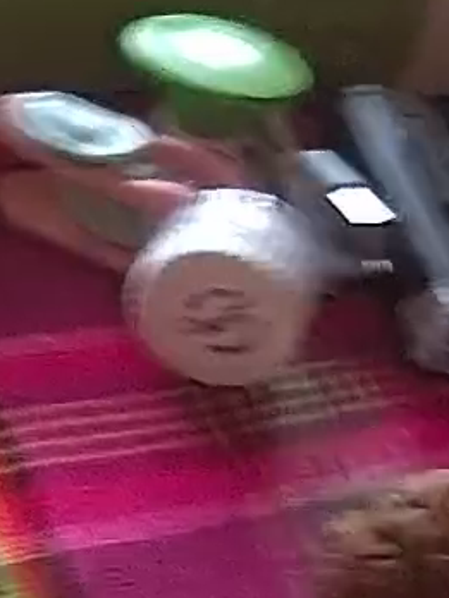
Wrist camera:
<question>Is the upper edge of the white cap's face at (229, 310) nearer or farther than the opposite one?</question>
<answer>Nearer</answer>
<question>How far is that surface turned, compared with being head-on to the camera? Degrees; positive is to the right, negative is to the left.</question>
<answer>7</answer>
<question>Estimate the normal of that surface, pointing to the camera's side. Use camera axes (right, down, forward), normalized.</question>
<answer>[0.12, 0.32, -0.94]</answer>
